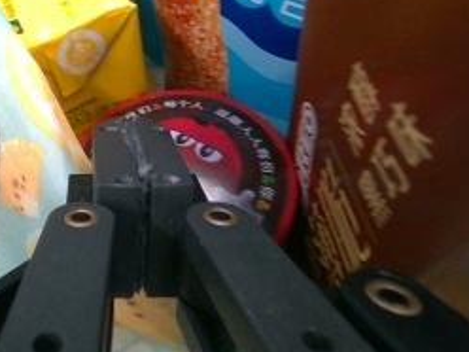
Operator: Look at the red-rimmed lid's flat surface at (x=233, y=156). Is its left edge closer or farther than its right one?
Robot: closer
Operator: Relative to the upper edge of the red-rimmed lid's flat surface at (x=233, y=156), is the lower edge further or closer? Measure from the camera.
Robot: closer
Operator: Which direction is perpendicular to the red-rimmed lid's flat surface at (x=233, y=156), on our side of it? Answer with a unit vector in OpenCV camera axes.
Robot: x=0.15, y=-0.55, z=-0.82
